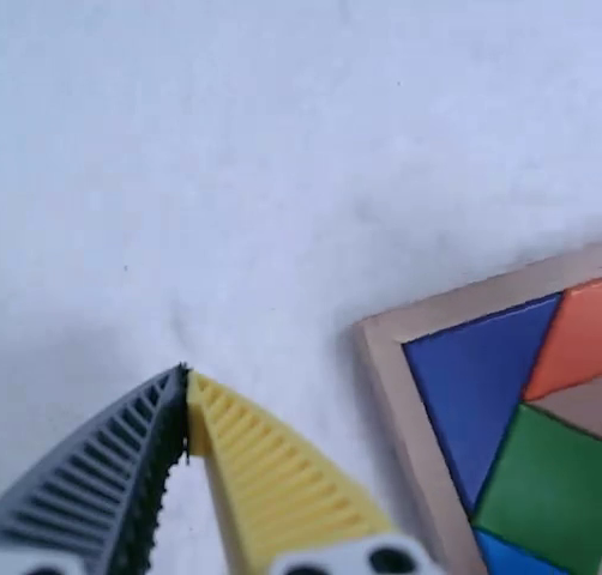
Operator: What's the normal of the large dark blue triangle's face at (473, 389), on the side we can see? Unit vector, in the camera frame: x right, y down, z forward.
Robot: (0.13, -0.20, -0.97)
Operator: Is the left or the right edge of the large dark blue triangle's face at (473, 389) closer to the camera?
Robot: Left.
